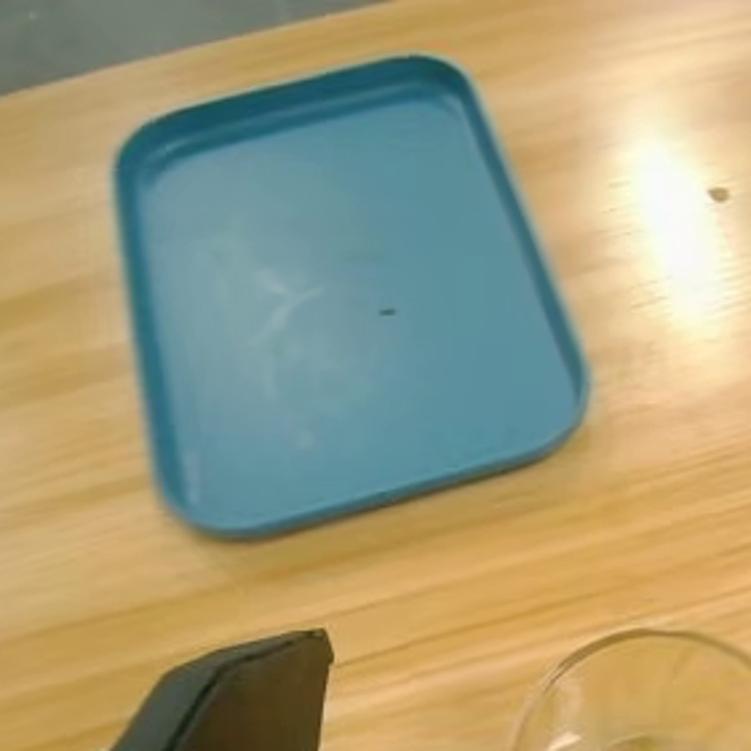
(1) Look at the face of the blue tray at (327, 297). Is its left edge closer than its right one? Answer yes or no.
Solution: No.
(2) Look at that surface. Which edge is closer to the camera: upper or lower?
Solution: Lower.
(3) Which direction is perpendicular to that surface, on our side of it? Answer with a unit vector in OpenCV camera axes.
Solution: [-0.26, -0.65, -0.72]
